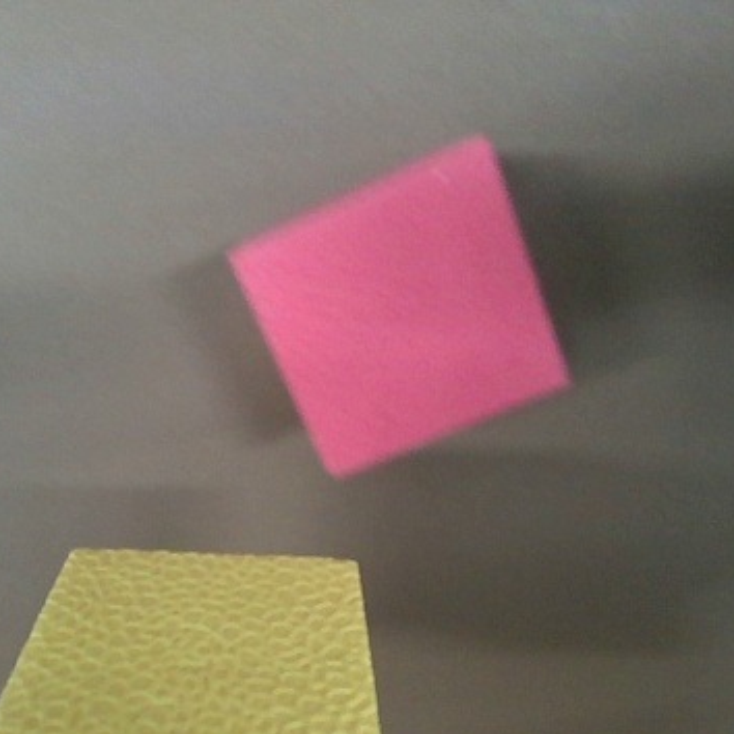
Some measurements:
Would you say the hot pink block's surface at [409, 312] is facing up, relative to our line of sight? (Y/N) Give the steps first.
Normal (right, down, forward): (0.07, 0.22, -0.97)
Result: N
